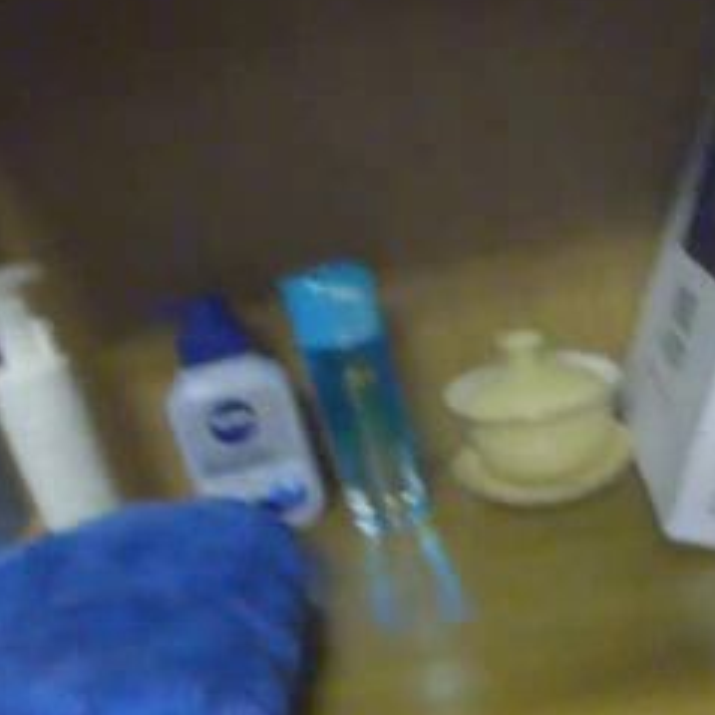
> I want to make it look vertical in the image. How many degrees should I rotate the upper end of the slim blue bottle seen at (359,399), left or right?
turn it right by 16°
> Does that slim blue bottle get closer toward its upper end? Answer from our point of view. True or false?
true
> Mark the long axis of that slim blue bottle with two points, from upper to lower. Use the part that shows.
(323,265) and (399,533)
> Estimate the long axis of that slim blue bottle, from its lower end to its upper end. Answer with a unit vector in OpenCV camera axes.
(-0.22, -0.92, -0.32)
